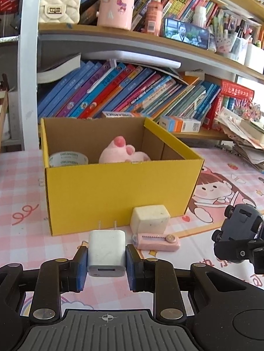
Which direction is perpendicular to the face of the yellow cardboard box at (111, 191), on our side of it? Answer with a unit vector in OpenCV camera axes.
[0.37, 0.54, -0.76]
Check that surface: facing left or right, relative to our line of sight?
right
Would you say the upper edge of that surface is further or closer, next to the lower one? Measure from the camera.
closer
